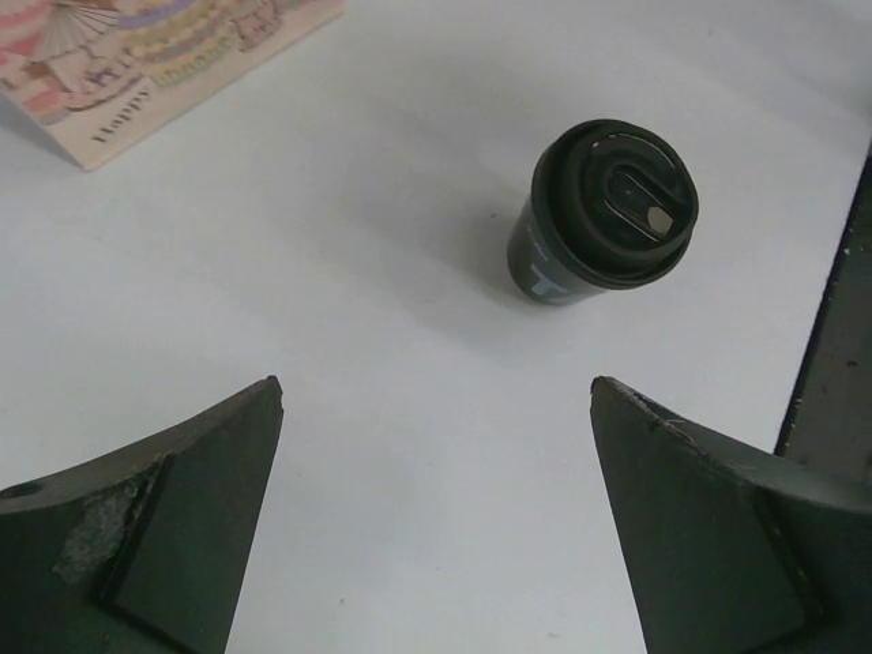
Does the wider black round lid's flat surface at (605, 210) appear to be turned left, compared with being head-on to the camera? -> No.
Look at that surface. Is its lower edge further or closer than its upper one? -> Closer.
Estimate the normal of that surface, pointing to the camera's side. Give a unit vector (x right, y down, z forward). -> [0.22, -0.19, -0.96]
